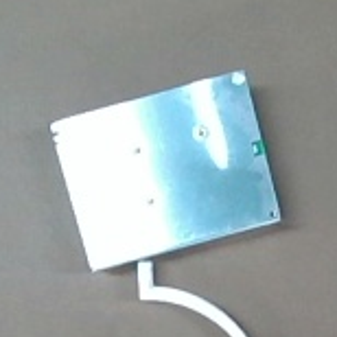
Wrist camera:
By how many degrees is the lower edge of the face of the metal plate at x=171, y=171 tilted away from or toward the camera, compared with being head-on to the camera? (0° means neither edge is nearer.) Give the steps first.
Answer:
Normal (right, down, forward): x=-0.06, y=-0.09, z=-0.99
Result: 5 degrees toward
